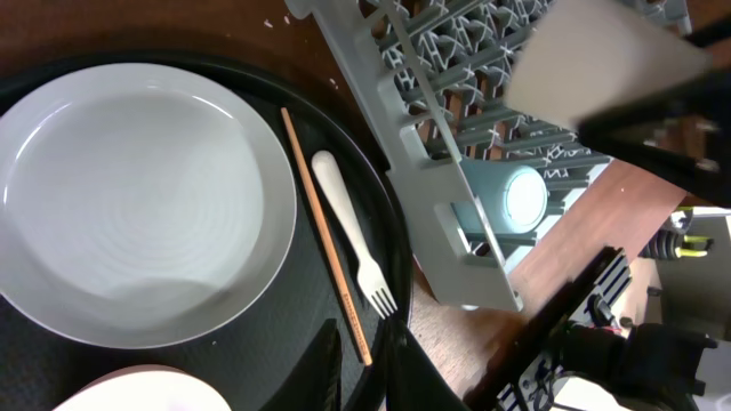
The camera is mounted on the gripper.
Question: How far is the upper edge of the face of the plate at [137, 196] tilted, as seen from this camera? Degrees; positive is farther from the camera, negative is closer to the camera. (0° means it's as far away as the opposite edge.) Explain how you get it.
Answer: Normal (right, down, forward): (0.51, -0.01, -0.86)
Result: 2

